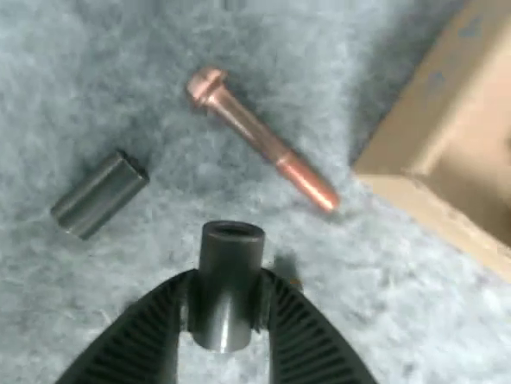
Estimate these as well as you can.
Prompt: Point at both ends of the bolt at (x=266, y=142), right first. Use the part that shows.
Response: (x=338, y=206) and (x=192, y=76)

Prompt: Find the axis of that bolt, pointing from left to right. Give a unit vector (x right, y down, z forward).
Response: (0.75, 0.64, 0.18)

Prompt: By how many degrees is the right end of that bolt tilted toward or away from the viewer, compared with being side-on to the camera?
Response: away by 8 degrees

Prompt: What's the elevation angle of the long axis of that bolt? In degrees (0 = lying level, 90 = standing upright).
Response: 4 degrees

